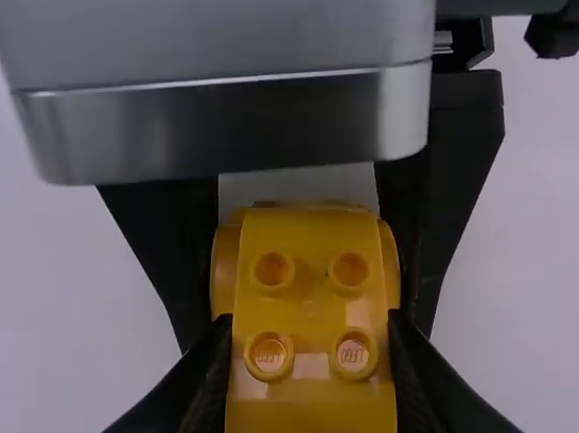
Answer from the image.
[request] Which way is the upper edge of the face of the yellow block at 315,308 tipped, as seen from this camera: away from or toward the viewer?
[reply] Away from the viewer.
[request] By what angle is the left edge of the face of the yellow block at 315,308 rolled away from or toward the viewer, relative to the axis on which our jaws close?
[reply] 2 degrees toward the viewer.
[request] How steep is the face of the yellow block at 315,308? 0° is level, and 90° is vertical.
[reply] 1 degree.
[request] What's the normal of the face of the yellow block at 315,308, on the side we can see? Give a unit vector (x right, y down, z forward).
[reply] (-0.03, -0.48, -0.88)
